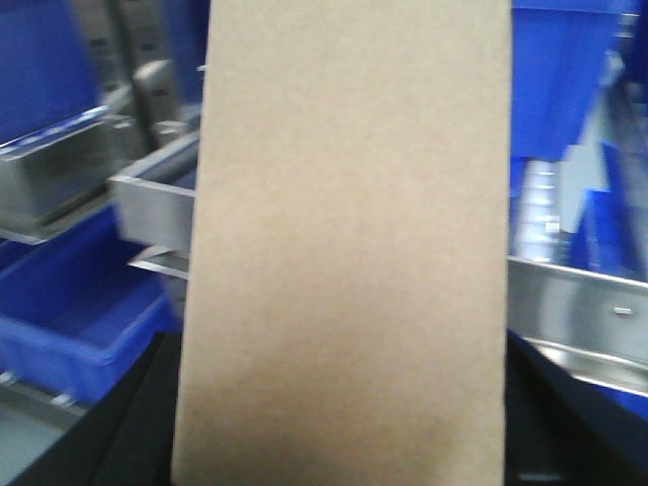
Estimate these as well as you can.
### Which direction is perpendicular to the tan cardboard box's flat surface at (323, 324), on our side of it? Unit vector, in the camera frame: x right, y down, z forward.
[-0.03, 0.00, -1.00]

